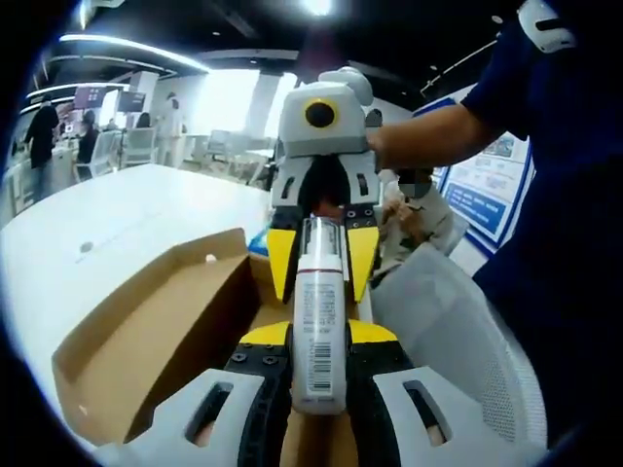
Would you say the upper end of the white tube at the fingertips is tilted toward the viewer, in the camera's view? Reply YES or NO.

NO

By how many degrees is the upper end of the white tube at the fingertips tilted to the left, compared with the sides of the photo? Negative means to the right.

-1

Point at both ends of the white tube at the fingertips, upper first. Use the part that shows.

321,218 and 318,414

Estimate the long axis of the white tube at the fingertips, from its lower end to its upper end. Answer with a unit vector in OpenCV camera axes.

(0.04, -0.80, 0.59)

